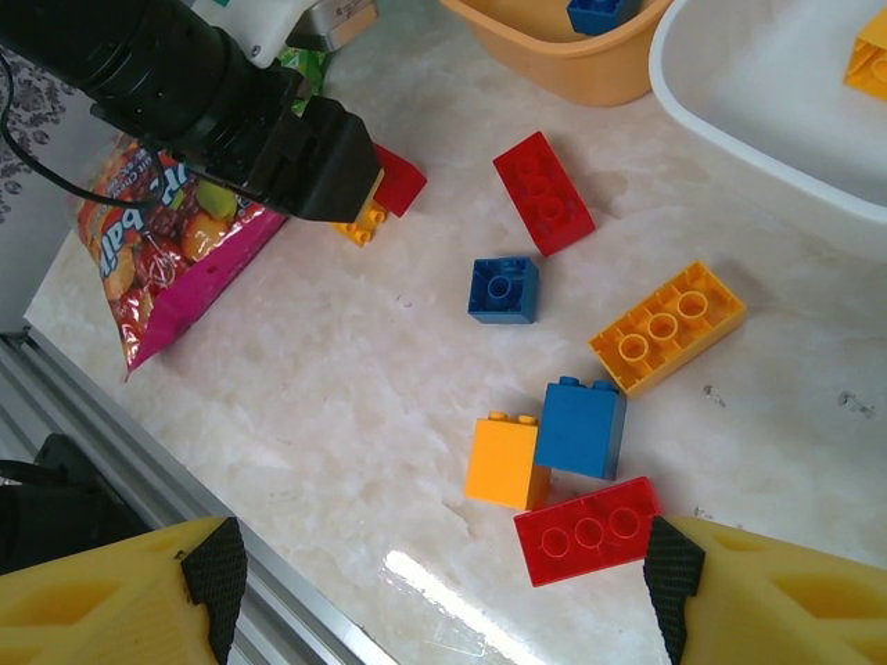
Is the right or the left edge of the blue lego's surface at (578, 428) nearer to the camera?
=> Right
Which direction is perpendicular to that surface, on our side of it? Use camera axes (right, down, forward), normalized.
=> x=-0.45, y=-0.27, z=-0.85
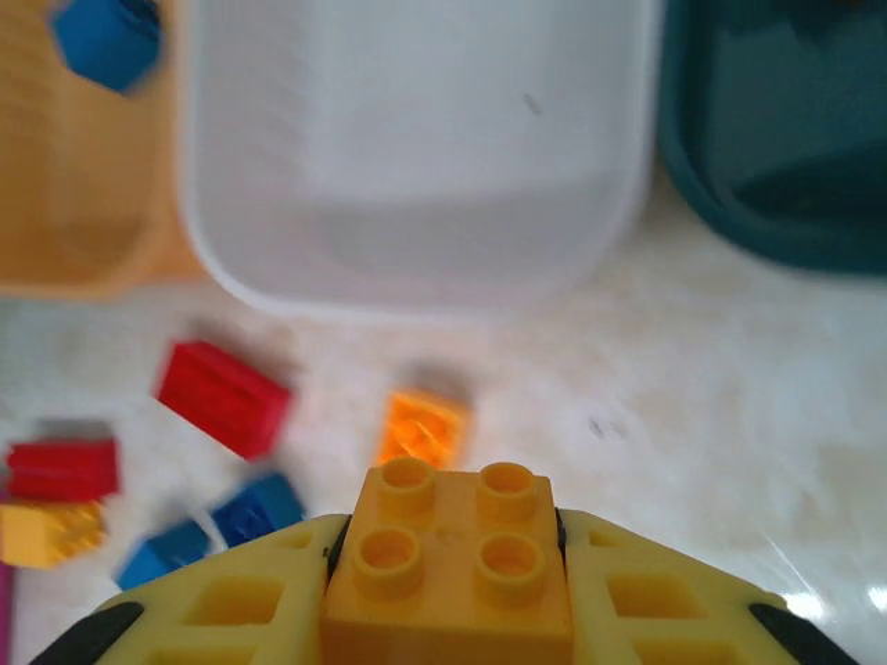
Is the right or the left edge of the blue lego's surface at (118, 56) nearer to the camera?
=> Left
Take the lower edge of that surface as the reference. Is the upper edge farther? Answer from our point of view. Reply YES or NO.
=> NO
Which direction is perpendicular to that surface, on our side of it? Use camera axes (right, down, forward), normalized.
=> x=0.41, y=0.90, z=-0.16
